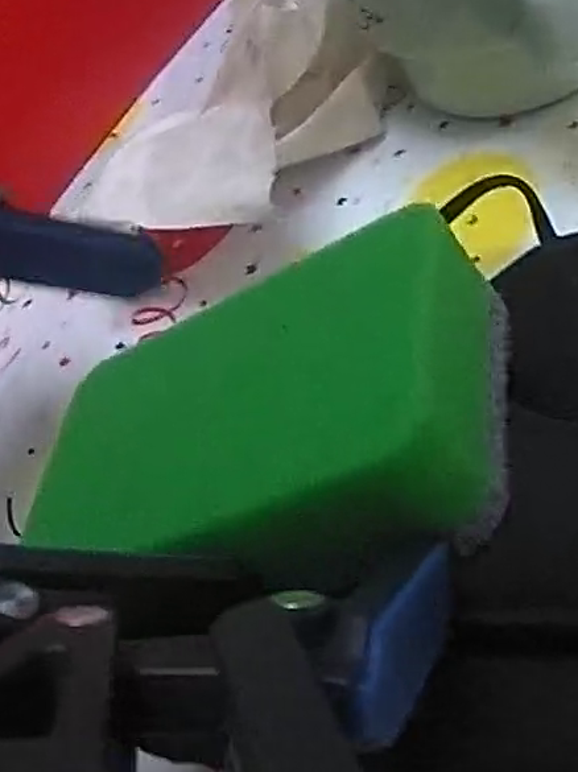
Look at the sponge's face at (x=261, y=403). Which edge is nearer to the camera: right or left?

Right

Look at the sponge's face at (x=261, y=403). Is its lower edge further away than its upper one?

Nope

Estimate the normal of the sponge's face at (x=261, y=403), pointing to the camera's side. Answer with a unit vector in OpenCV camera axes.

x=-0.58, y=-0.58, z=-0.57

